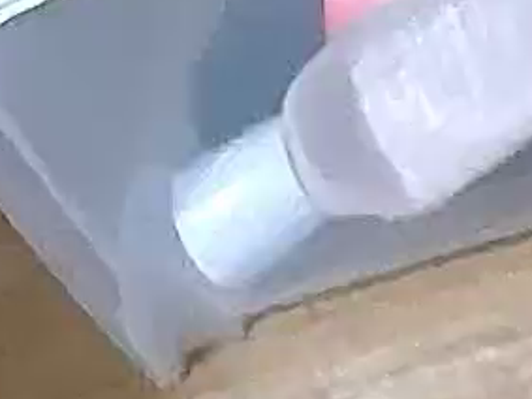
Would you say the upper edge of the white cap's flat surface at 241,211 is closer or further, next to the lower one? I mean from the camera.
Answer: closer
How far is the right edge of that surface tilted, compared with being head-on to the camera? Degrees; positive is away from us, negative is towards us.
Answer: -3
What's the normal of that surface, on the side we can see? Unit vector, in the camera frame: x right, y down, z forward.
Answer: (-0.03, 0.75, -0.66)
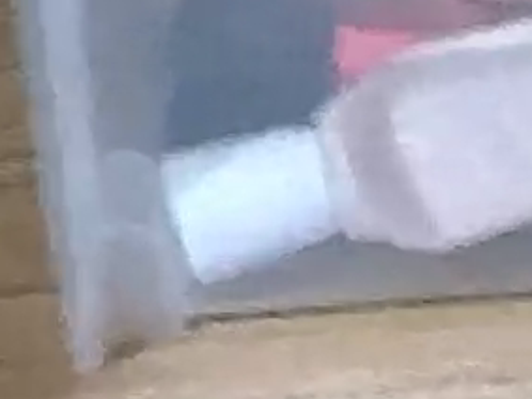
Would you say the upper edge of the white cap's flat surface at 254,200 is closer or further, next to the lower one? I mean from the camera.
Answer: closer
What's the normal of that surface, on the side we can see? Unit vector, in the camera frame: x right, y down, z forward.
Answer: (0.16, 0.67, -0.72)
